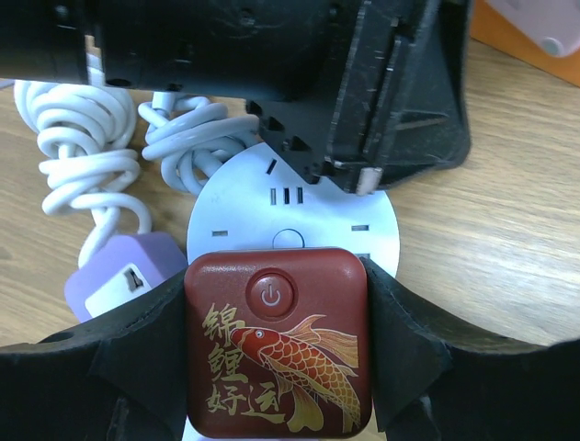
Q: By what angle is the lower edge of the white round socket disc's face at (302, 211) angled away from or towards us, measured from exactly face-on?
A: 1° towards
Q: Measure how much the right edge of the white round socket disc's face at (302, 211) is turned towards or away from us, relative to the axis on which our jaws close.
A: 1° away
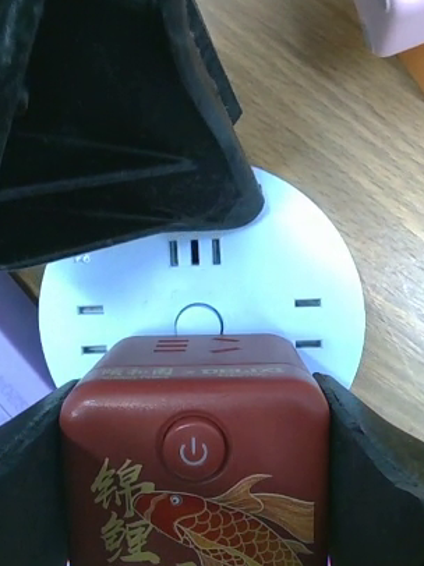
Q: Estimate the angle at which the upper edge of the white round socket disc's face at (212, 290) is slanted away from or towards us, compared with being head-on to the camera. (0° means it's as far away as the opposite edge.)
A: 8° towards
